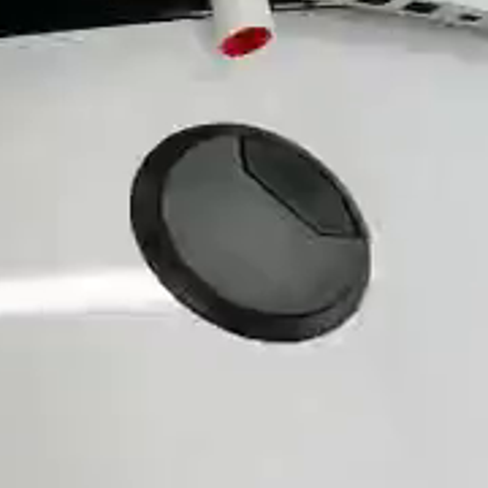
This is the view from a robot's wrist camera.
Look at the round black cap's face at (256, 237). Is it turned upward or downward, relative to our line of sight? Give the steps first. Normal (right, down, forward): (0.61, -0.39, -0.69)
Result: Up.
